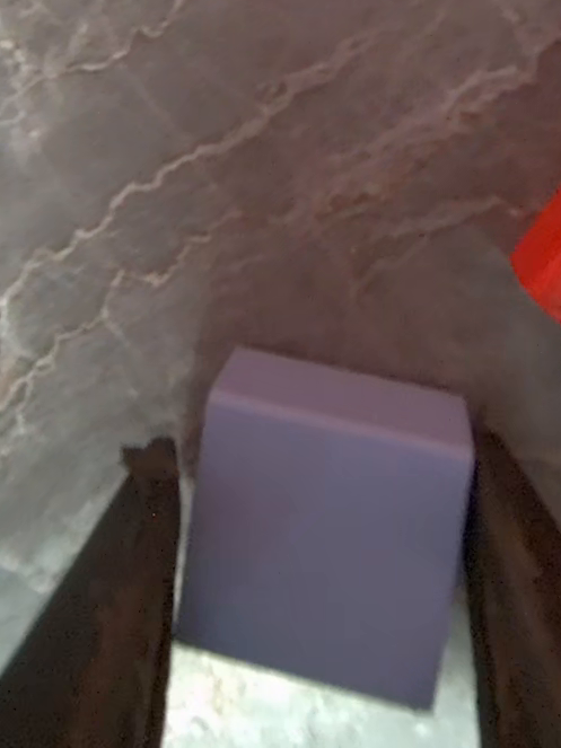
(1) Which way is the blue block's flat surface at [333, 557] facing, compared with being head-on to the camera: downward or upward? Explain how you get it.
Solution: Normal (right, down, forward): (-0.10, 0.34, -0.94)
Result: Down.
